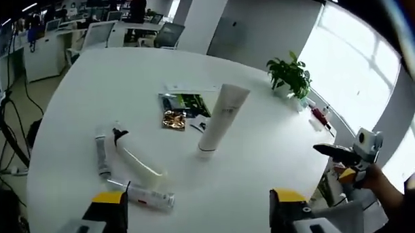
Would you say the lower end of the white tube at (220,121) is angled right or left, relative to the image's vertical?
left
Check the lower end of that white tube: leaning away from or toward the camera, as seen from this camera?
away
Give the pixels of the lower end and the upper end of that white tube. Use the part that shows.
(201,157) and (237,84)
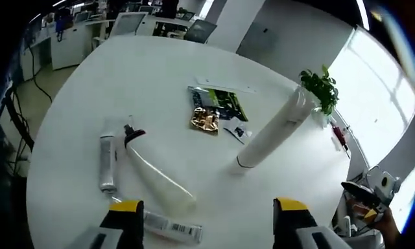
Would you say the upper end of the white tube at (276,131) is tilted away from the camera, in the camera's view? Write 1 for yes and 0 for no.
0
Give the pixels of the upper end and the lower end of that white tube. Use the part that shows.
(311,93) and (237,168)
